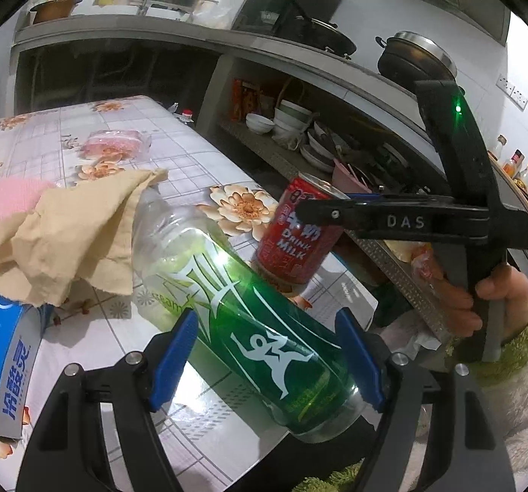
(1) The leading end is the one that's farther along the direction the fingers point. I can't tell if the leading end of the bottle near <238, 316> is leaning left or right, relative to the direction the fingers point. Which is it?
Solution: Left.
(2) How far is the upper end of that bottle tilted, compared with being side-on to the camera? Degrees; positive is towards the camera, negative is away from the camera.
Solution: -15
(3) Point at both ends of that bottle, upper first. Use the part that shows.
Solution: <135, 197> and <355, 420>
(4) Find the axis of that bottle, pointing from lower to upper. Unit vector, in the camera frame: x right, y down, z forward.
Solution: (-0.71, -0.64, 0.28)
